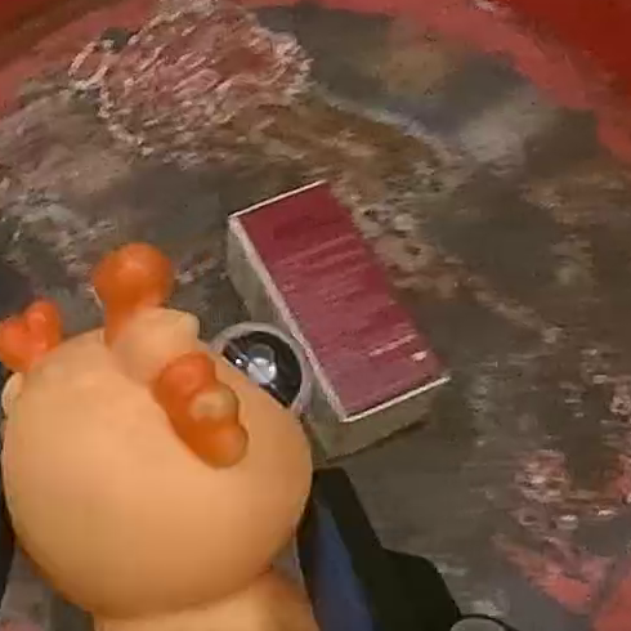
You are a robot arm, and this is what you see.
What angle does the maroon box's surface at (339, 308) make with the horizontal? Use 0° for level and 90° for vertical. 1°
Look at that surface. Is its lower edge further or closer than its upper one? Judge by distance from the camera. Closer
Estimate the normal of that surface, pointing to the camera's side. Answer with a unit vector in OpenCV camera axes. (0.09, -0.46, -0.88)
